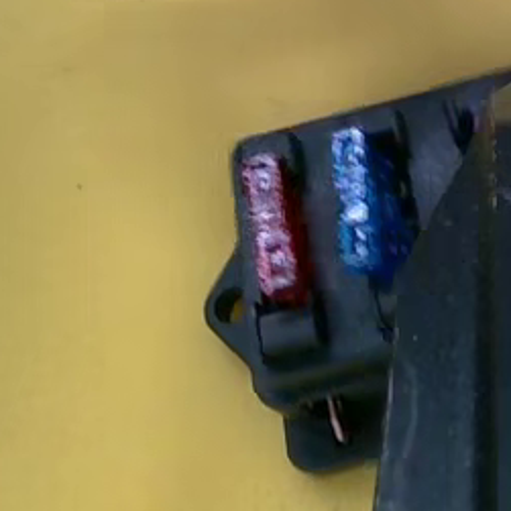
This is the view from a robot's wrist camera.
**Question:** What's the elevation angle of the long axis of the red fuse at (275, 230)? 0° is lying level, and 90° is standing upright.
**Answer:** 1 degree

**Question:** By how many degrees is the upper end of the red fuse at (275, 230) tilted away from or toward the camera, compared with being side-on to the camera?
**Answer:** 25 degrees away

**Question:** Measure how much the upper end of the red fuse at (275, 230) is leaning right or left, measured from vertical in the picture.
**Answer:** 10 degrees left

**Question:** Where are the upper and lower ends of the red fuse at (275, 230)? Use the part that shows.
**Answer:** (262, 153) and (289, 309)

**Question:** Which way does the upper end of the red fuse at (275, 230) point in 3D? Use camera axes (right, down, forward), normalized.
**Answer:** x=-0.17, y=-0.90, z=0.40

